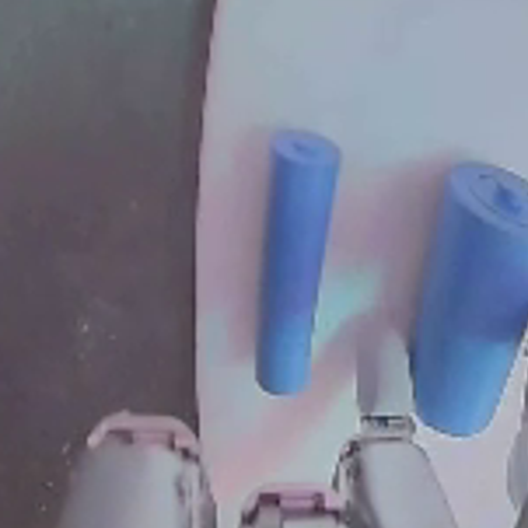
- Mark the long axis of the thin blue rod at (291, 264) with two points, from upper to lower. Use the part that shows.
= (309, 133) and (279, 394)
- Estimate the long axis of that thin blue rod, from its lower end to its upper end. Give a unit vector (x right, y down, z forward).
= (0.08, -0.87, -0.49)
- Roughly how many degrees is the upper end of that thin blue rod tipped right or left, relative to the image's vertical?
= 7 degrees right.
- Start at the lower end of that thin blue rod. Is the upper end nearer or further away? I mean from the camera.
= Nearer.
